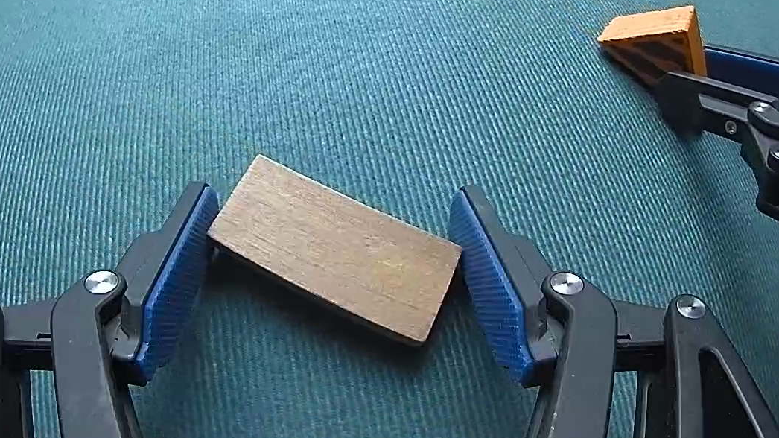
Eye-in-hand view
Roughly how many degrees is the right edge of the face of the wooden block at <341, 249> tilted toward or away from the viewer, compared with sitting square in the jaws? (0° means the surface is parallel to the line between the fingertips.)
0°
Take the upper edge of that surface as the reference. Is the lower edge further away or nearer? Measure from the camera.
nearer
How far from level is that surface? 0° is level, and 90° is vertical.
1°
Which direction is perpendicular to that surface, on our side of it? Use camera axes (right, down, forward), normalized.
(0.13, -0.37, -0.92)
